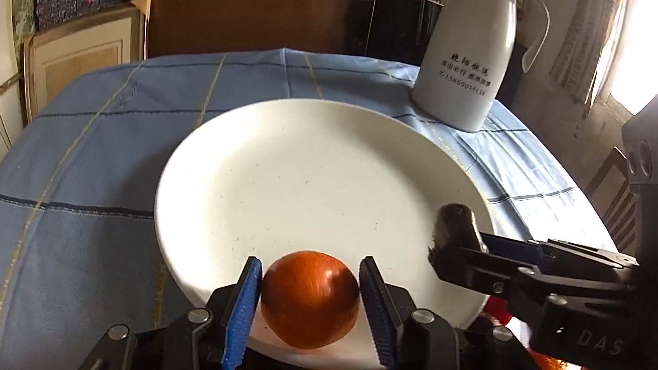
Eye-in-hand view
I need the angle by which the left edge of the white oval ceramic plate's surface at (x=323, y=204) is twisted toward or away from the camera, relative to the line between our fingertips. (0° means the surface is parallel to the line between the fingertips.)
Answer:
toward by 8 degrees
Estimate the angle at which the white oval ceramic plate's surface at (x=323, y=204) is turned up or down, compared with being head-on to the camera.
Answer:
up by 42 degrees
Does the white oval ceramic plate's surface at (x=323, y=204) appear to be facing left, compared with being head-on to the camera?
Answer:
nope
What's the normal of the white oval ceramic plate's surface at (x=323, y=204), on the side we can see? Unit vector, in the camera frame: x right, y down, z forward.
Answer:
[0.19, -0.71, -0.67]
